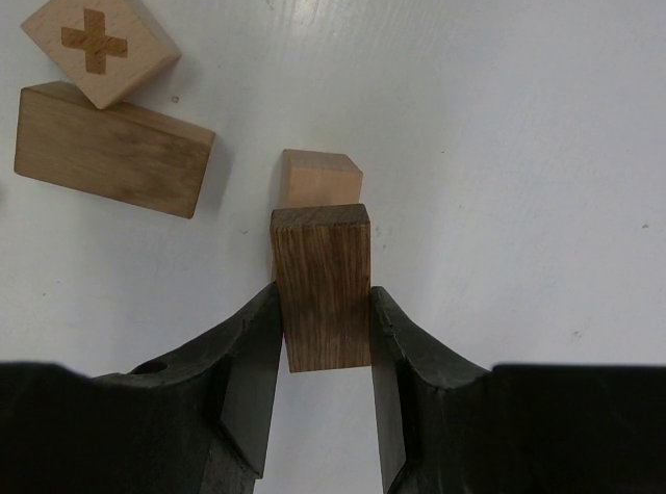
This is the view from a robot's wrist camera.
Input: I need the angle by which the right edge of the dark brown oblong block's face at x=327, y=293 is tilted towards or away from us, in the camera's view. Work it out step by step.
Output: Normal (right, down, forward): (0.06, 0.47, -0.88)
Result: away by 3°
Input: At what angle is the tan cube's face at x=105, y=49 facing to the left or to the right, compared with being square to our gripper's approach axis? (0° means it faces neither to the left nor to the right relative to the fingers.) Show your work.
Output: Normal (right, down, forward): (0.20, 0.44, -0.87)
Fingers: (0.02, -0.77, 0.63)
Result: right by 14°
